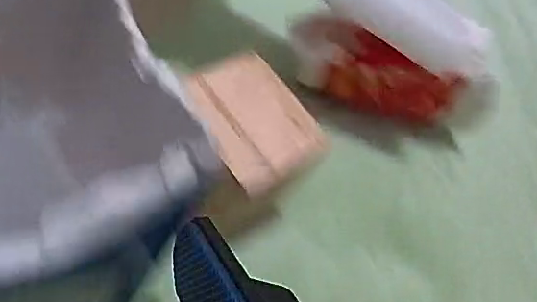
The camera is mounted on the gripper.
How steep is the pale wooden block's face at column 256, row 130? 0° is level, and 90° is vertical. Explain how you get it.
Normal (right, down, forward): [0.45, -0.50, -0.74]
Up: [0.47, -0.52, -0.71]
Result: 3°.
